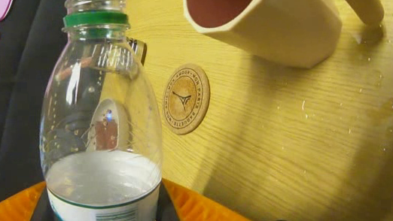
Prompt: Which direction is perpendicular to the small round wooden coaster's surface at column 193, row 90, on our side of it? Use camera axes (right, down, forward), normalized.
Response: [-0.67, -0.18, -0.72]

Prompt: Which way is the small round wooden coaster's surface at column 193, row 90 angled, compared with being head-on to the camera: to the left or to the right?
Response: to the left

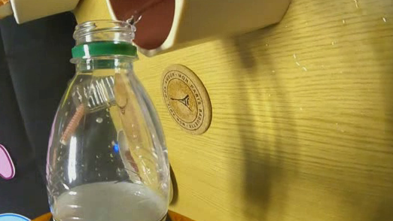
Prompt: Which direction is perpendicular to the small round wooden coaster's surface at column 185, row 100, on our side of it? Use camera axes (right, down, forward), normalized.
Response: [-0.73, 0.25, -0.64]

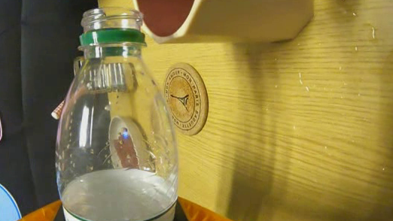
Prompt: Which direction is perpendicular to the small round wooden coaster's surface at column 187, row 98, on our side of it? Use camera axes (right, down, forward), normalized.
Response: [-0.74, 0.05, -0.67]

